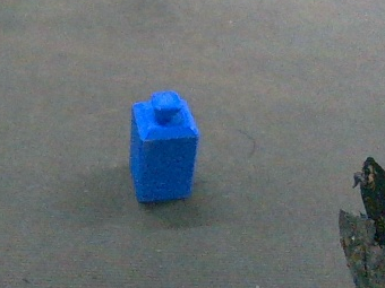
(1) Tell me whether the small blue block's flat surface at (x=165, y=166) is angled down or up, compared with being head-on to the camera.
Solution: Down.
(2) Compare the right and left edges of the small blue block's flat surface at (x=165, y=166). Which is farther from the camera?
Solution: Right.
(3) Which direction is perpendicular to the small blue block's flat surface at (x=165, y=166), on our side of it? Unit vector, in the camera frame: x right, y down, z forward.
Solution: (0.27, 0.65, -0.71)
